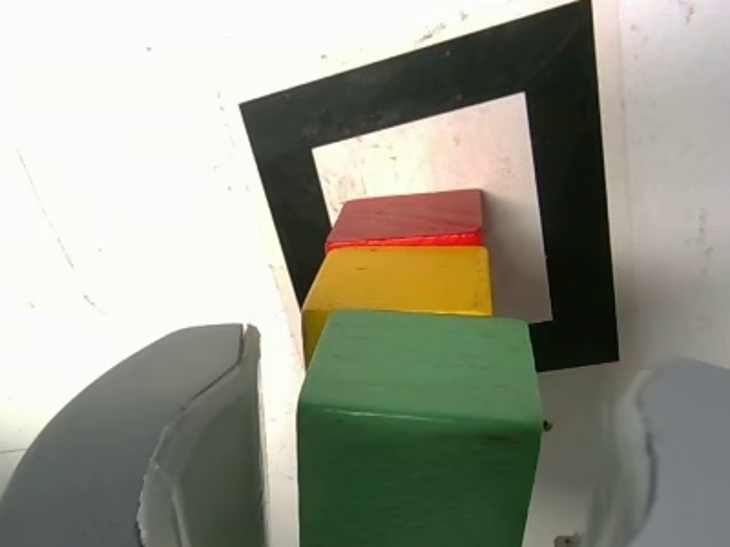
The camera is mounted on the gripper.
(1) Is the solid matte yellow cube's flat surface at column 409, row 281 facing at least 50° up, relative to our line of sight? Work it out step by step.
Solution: Normal (right, down, forward): x=-0.06, y=-0.92, z=-0.40
Result: Yes
